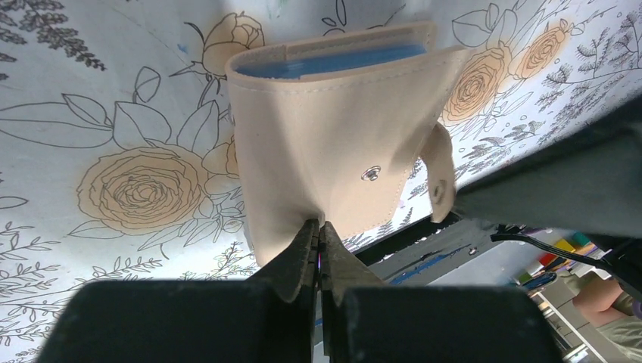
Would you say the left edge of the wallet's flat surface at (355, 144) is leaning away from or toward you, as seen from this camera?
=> toward me
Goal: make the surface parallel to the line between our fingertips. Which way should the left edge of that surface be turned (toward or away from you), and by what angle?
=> turn it away from me by 26°
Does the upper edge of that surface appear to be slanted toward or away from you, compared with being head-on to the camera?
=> toward me
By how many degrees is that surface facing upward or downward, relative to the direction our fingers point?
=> downward by 2°
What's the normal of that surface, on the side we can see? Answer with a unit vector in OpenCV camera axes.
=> x=0.43, y=0.70, z=-0.57
